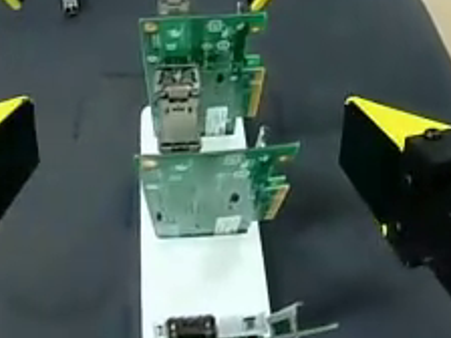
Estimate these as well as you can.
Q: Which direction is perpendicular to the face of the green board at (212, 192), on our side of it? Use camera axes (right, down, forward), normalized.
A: (0.11, 0.90, -0.42)
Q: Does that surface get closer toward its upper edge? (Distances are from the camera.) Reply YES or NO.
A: YES
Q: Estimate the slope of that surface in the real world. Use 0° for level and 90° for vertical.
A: 89°
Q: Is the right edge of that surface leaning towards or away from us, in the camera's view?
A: Away from us
